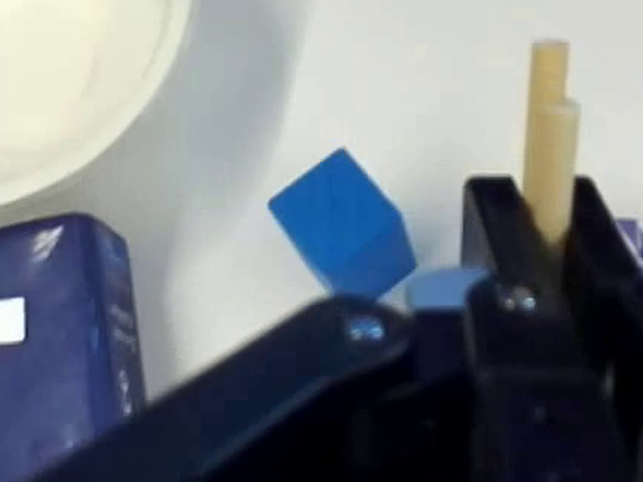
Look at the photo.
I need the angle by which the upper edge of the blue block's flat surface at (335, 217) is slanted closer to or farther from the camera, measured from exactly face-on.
Farther from the camera by 17 deg.
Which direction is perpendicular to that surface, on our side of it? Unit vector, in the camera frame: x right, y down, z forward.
(-0.07, -0.27, -0.96)
